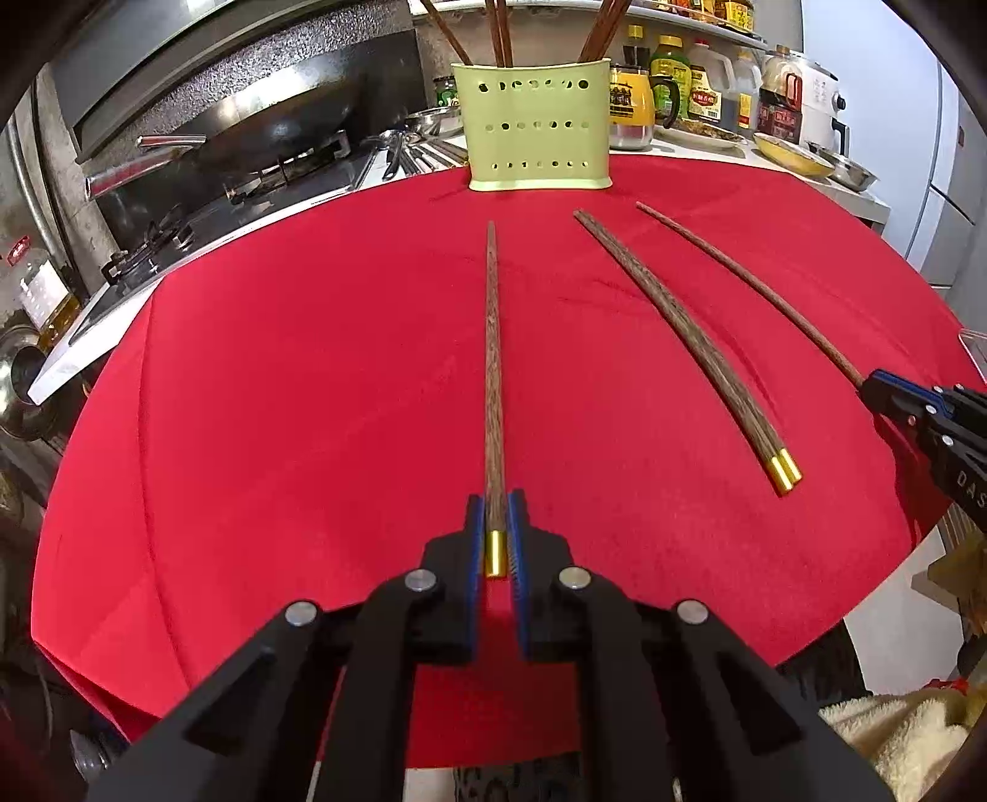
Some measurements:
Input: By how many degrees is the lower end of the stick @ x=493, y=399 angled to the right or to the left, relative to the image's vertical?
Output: Right by 1 deg
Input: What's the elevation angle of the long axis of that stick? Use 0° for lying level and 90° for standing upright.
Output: 1 deg
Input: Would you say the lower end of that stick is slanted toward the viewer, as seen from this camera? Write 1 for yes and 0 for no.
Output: 1
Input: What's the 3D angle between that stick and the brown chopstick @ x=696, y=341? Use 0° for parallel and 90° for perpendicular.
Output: 11 deg
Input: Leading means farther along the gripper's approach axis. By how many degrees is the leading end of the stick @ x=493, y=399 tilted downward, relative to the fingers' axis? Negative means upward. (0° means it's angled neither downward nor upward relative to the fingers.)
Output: -37
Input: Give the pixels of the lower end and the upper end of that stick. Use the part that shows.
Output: x=495, y=577 and x=491, y=221
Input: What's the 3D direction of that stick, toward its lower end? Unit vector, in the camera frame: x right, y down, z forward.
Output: [0.01, 0.77, -0.64]
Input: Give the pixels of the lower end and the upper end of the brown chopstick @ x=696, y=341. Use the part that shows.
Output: x=792, y=489 and x=576, y=210
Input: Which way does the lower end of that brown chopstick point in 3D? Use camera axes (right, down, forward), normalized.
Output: [0.21, 0.74, -0.64]
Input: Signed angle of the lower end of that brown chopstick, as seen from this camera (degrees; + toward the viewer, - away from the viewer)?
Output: 42
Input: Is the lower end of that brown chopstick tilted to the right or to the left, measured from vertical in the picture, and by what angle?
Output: Right by 38 deg
